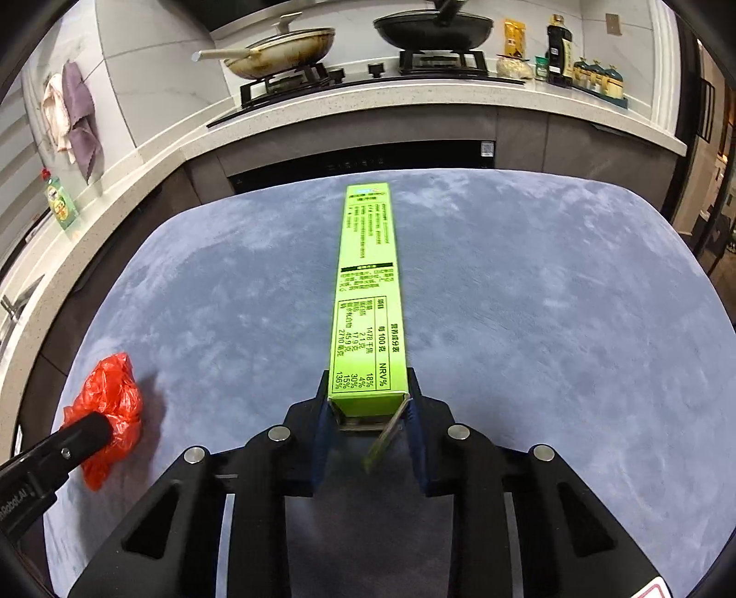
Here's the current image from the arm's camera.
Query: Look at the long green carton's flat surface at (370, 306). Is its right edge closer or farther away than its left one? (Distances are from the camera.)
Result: closer
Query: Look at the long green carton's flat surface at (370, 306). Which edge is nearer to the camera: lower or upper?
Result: the lower edge
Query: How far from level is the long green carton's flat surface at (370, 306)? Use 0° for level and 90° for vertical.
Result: 0 degrees
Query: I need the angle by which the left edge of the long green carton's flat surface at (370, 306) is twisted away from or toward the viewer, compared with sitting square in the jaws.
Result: 8 degrees away from the viewer
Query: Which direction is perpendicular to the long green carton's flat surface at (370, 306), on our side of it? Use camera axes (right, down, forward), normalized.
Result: [-0.14, -0.65, -0.75]
